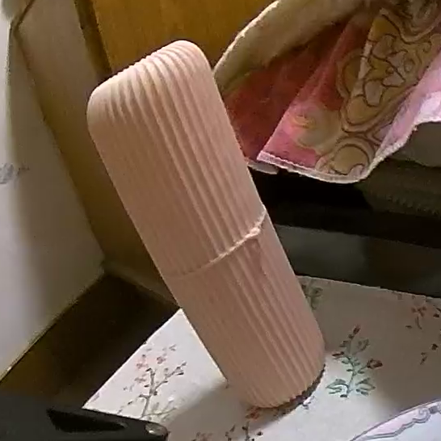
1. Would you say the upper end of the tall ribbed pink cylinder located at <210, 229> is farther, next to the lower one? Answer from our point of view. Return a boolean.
false
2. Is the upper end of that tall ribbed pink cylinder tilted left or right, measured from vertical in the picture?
left
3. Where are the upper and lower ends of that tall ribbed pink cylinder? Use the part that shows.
<148, 55> and <293, 399>
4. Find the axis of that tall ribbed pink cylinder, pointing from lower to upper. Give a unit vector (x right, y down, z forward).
[-0.41, -0.85, -0.33]
